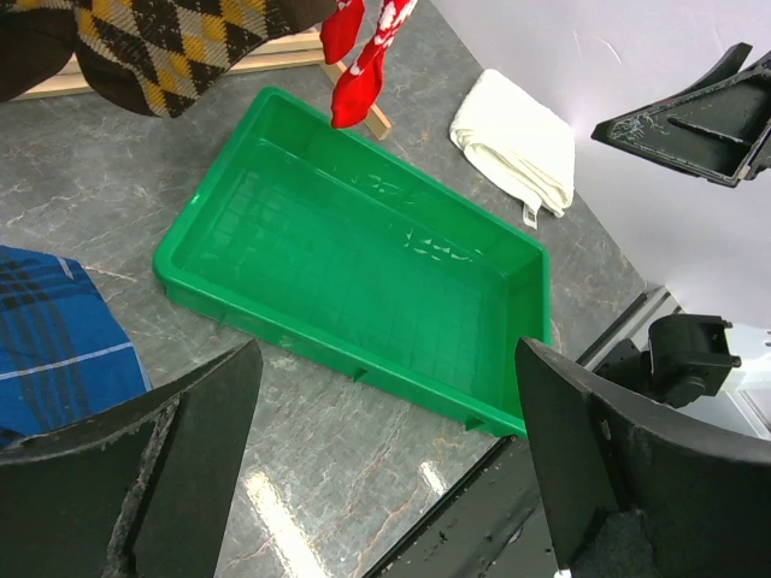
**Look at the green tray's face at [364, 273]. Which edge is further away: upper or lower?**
The upper edge

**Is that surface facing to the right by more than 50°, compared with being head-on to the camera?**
No

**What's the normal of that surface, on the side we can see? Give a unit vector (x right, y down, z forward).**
x=0.48, y=-0.45, z=-0.75

